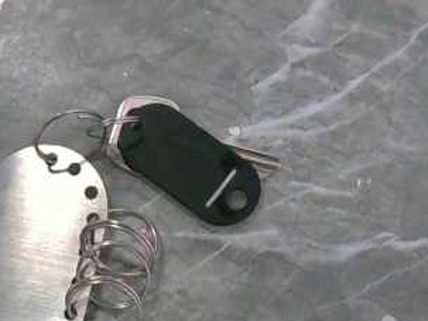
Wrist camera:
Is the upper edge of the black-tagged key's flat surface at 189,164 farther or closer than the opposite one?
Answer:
farther
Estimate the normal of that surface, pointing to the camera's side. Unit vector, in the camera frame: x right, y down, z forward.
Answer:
[0.02, -0.29, -0.96]
